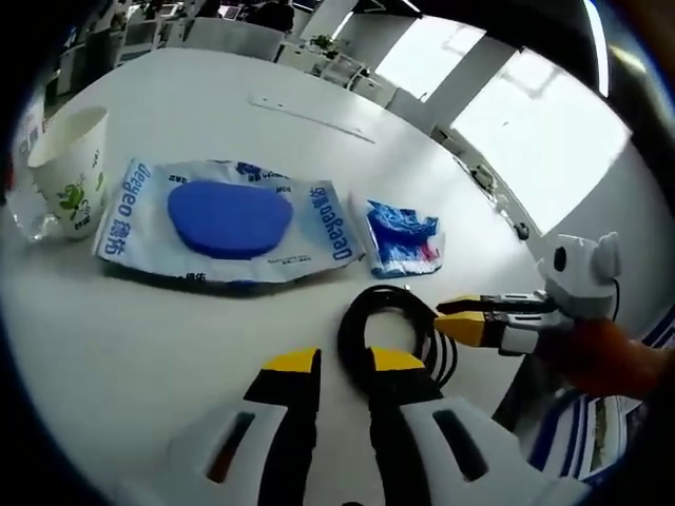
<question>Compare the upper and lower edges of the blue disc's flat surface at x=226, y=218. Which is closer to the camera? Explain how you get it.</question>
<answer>Normal (right, down, forward): x=0.49, y=-0.54, z=-0.69
Result: Lower.</answer>
